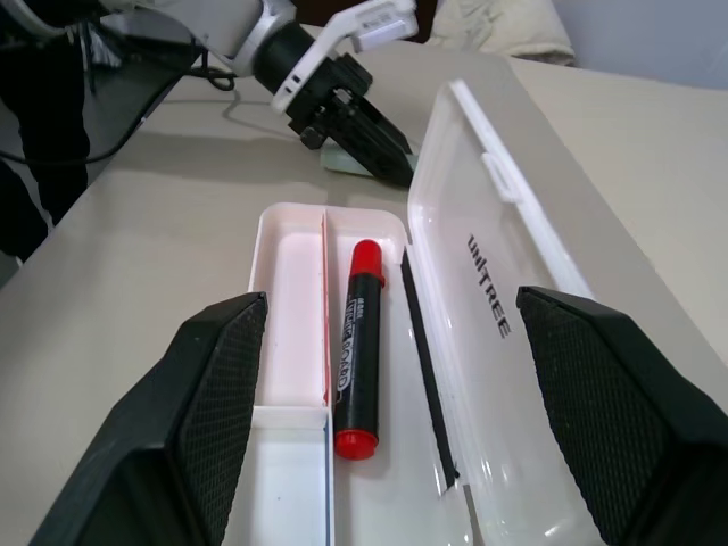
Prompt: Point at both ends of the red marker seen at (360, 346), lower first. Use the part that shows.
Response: (352, 459) and (368, 240)

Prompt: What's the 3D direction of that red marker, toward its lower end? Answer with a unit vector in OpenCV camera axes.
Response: x=-0.05, y=0.67, z=-0.74

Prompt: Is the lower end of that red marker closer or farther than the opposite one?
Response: Closer

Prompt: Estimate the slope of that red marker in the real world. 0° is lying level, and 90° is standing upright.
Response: 1 degree

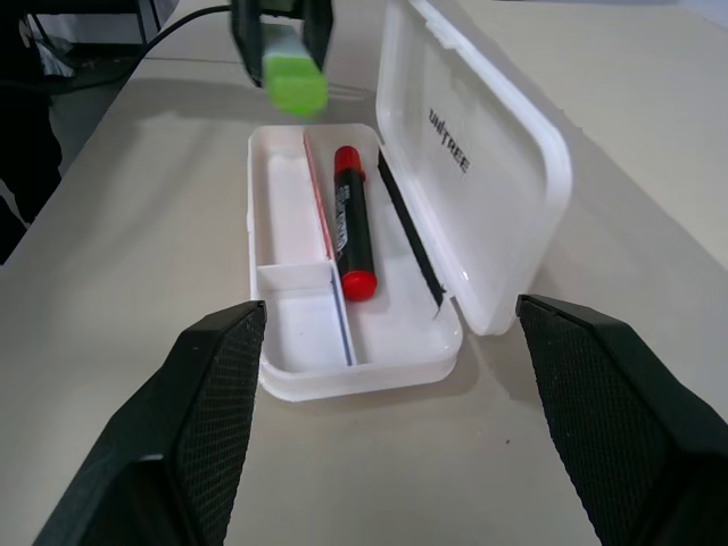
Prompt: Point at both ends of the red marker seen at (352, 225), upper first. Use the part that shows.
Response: (345, 146) and (358, 301)

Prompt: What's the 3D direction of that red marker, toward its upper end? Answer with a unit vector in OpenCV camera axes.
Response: x=-0.07, y=-0.71, z=0.70

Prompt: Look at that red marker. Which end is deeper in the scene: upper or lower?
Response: Upper

